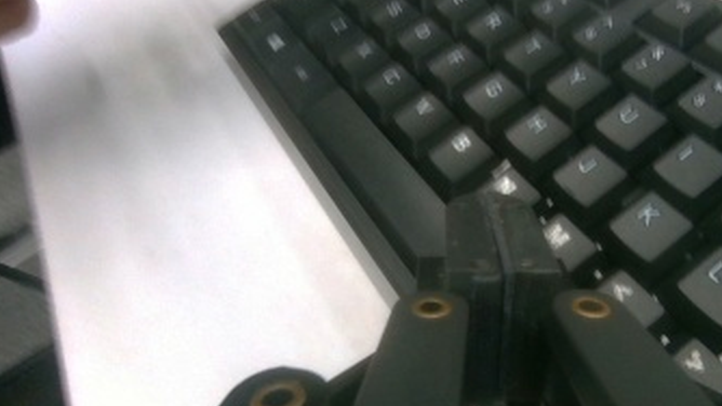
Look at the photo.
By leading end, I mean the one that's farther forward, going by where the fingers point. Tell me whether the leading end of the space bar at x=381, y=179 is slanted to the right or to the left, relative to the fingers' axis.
left
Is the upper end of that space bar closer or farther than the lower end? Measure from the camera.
farther
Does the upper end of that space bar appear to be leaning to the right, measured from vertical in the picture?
no
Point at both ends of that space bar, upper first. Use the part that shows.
x=318, y=101 and x=441, y=254
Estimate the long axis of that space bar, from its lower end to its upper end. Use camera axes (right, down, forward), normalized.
(-0.47, -0.64, 0.61)
